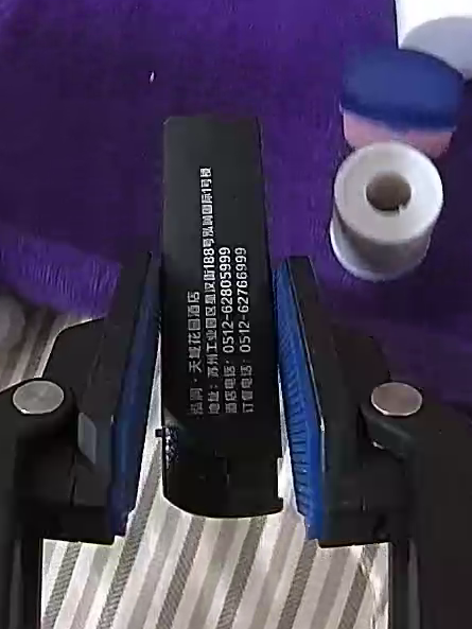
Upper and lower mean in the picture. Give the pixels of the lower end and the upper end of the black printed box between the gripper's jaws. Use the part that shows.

(219, 518) and (213, 117)

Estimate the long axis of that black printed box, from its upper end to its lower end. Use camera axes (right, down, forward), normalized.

x=0.03, y=0.98, z=-0.19

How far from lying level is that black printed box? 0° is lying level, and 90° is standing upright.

4 degrees.

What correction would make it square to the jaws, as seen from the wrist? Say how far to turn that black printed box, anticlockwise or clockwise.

Turn it 1 degree clockwise.

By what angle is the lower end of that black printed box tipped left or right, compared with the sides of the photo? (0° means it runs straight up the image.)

1 degree right.

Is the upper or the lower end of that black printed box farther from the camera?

Upper.

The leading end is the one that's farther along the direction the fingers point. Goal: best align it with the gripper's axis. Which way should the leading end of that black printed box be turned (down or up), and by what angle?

Turn it 46 degrees down.

